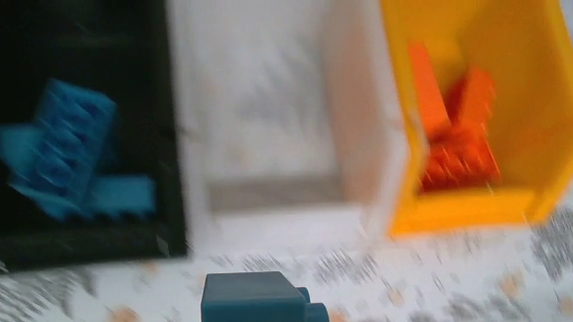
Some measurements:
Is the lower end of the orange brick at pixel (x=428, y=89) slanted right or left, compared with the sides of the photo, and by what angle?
right by 14°
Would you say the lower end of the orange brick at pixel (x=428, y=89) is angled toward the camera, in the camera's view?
yes
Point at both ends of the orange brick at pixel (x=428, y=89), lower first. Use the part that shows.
(x=439, y=135) and (x=416, y=41)
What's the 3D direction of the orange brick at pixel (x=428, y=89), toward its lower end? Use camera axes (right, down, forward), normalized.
[0.18, 0.93, -0.31]
